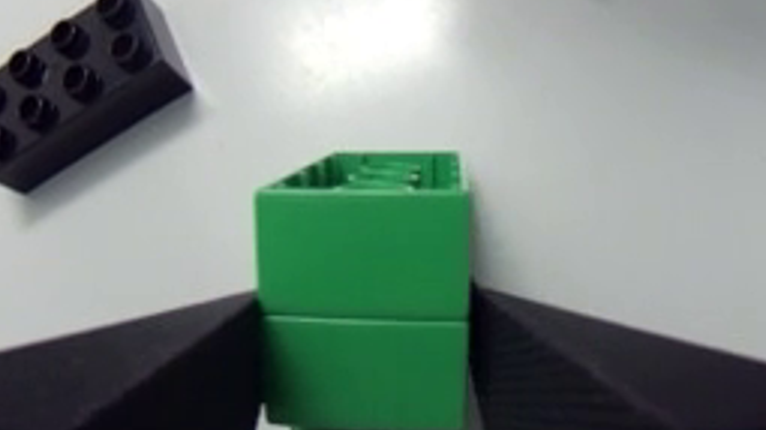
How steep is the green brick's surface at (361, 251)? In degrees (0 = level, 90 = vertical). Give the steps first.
Normal (right, down, forward): [-0.11, 0.14, -0.98]
Up: [-0.17, -0.21, -0.96]
Result: 21 degrees
